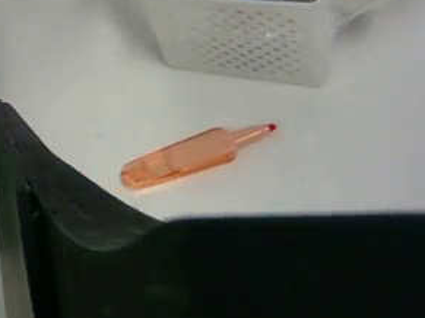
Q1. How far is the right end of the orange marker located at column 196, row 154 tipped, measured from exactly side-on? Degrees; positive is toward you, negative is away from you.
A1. 0

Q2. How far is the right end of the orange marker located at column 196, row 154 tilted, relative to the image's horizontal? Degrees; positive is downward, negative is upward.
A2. -20

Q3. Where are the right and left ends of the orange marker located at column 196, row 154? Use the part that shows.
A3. column 275, row 125 and column 121, row 181

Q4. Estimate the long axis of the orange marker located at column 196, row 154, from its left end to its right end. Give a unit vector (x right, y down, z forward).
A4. (0.93, -0.38, 0.01)

